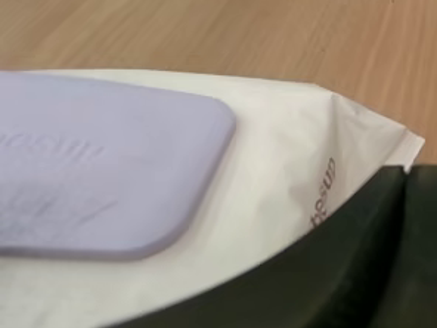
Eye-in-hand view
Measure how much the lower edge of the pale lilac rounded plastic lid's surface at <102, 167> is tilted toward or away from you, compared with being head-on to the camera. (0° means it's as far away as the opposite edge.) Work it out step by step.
Normal (right, down, forward): x=0.00, y=-0.72, z=-0.69
Result: toward me by 47 degrees
